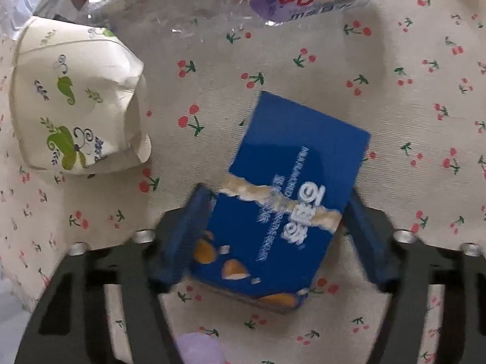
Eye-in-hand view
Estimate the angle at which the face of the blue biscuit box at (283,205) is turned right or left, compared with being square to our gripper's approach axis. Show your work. Normal (right, down, forward): [-0.10, 0.01, -0.99]
Fingers: [0.11, -0.47, 0.88]
Result: right by 1 degree
